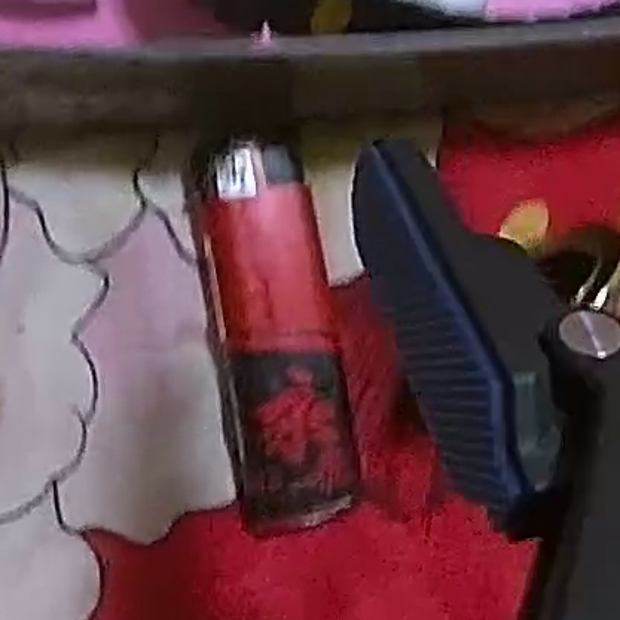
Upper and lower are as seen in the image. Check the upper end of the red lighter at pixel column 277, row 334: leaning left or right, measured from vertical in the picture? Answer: left
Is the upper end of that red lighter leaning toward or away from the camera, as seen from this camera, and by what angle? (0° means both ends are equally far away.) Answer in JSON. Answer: {"direction": "none", "degrees": 0}
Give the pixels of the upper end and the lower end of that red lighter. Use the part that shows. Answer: column 246, row 139 and column 305, row 526
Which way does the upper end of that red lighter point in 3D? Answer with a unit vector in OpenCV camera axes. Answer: x=-0.17, y=-0.98, z=0.02
